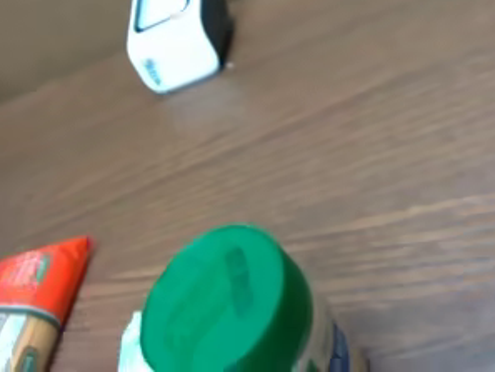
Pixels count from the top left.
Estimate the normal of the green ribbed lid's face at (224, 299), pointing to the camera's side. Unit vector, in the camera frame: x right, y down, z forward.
(-0.47, -0.62, -0.62)
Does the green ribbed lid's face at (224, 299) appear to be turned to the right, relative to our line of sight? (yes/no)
No.
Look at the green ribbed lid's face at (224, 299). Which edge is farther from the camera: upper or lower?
The upper edge.
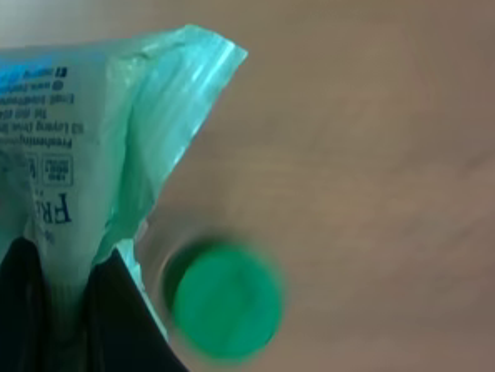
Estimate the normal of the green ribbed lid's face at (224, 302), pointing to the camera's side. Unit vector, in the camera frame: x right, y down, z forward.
(0.46, 0.18, -0.87)
